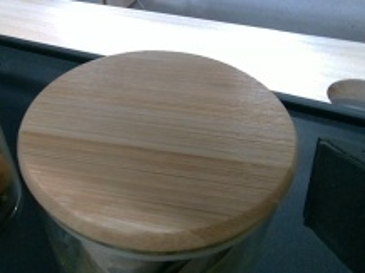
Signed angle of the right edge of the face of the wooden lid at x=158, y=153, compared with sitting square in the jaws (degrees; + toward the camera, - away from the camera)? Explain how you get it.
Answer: Normal (right, down, forward): [0.09, -0.73, -0.68]
Line between the fingertips: [0.98, 0.00, 0.21]
Result: 4
